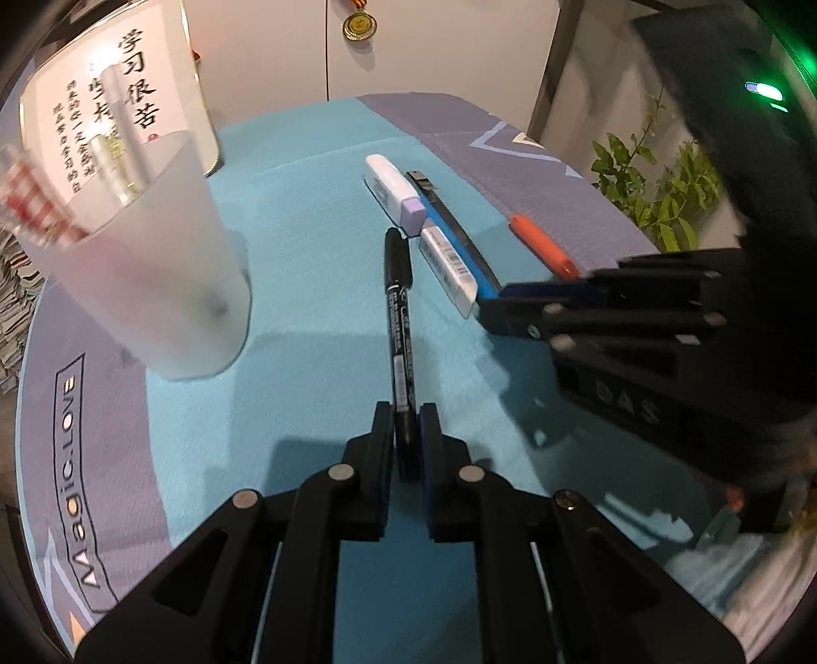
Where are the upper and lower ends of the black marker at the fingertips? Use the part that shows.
(x=394, y=227) and (x=409, y=481)

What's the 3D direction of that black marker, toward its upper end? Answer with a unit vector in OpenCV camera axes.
[-0.07, -0.87, 0.49]

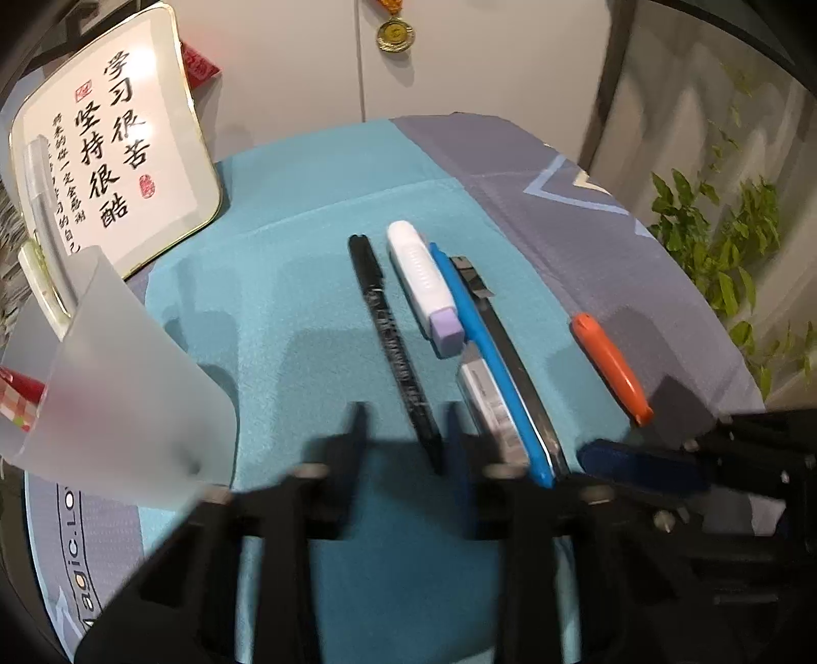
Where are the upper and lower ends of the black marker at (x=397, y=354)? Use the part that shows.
(x=354, y=235) and (x=442, y=473)

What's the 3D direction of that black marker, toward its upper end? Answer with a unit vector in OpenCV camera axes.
[-0.33, -0.80, 0.50]

